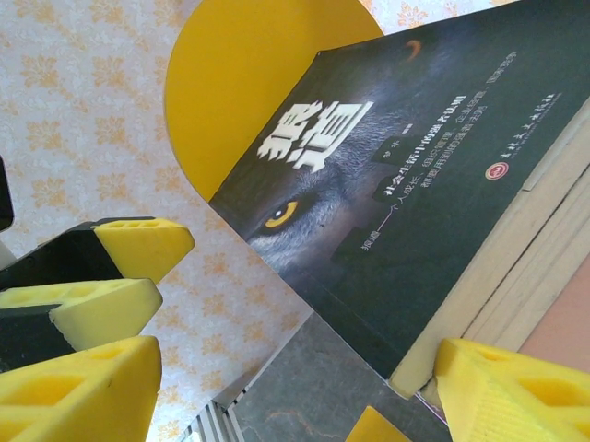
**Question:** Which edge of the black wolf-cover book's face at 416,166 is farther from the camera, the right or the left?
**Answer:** left

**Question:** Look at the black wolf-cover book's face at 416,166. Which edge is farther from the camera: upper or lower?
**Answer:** upper

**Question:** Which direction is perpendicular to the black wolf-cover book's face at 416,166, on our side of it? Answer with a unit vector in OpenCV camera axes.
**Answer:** (-0.67, -0.56, -0.49)

